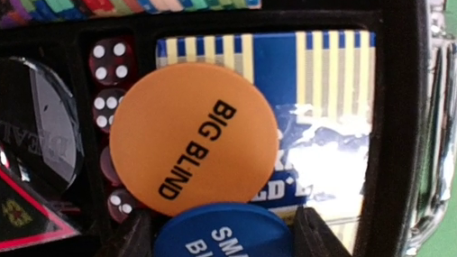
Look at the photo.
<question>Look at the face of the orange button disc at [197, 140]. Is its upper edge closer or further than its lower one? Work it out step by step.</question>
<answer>Normal (right, down, forward): [0.10, 0.31, -0.95]
Result: Closer.</answer>
